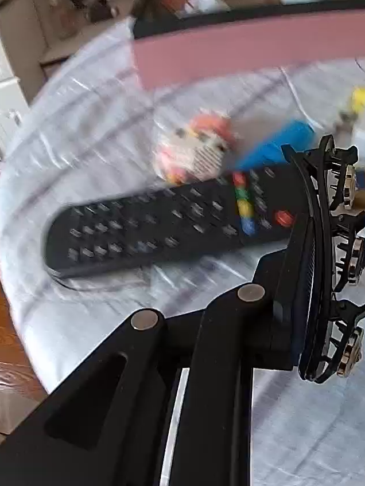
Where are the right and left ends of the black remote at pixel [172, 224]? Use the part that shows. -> [305, 195] and [41, 247]
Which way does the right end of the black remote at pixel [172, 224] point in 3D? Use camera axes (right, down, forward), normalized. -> [0.94, -0.21, -0.26]
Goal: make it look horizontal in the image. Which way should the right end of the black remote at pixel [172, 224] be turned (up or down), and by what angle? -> Turn it 11 degrees down
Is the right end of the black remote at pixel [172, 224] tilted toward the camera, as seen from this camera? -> Yes
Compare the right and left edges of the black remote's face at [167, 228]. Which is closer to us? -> Right
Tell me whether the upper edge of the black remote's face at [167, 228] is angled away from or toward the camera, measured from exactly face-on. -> Away
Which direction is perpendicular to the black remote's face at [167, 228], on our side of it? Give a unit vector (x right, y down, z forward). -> [-0.32, -0.35, -0.88]
